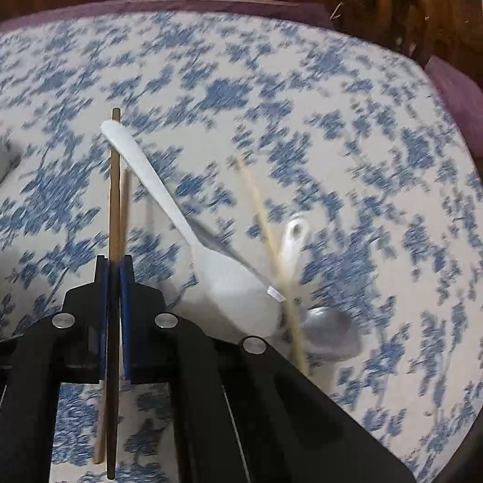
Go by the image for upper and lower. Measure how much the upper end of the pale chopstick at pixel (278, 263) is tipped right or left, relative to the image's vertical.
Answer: 17 degrees left
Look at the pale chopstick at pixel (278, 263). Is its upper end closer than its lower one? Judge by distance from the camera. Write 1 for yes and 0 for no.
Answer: 0
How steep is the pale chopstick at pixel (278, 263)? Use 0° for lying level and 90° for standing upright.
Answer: 0 degrees
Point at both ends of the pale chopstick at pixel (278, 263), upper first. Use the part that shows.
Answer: (237, 153) and (303, 377)
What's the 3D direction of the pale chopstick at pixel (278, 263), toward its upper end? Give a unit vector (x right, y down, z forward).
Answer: (-0.27, -0.87, 0.42)
